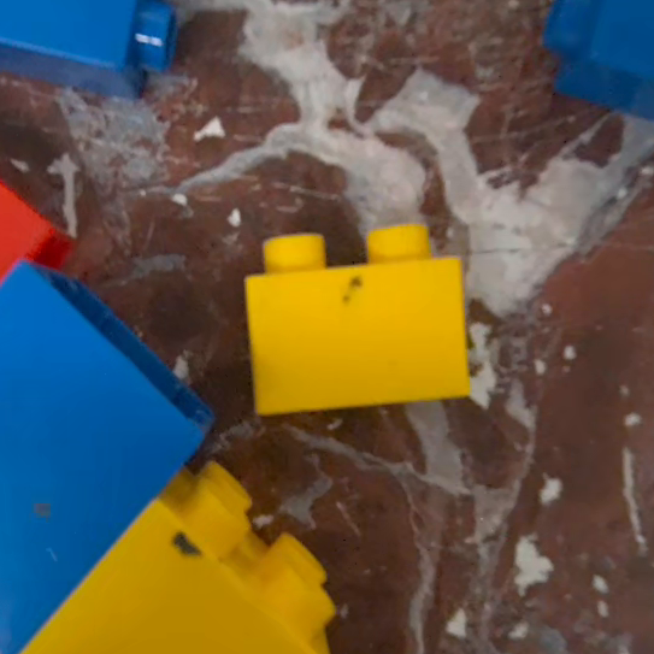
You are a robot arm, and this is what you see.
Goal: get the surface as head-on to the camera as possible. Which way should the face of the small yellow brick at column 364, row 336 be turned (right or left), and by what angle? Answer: turn it left by 6°
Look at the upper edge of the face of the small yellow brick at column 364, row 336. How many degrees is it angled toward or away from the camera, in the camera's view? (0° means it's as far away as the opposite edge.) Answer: 0°
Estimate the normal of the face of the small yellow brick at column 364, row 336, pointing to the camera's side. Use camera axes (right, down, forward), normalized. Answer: [0.05, -0.01, -1.00]
